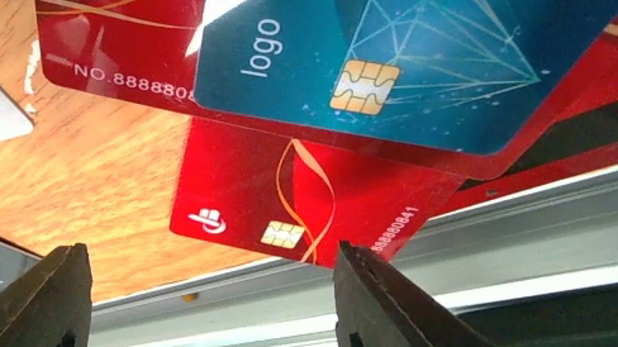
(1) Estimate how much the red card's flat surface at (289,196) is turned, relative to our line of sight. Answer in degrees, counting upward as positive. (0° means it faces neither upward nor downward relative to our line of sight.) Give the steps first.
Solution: Normal (right, down, forward): x=-0.01, y=0.80, z=-0.59
Result: -56
